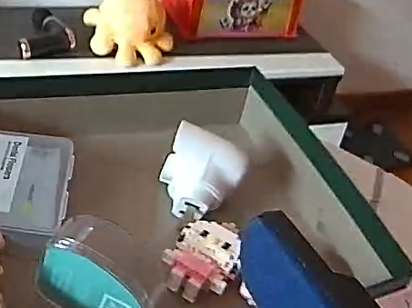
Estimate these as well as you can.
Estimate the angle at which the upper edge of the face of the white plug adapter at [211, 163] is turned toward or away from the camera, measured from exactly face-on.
14 degrees away from the camera

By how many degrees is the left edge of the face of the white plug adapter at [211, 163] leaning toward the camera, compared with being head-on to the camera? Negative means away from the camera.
17

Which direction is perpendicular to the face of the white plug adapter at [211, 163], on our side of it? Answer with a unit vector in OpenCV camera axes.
(0.27, -0.25, -0.93)

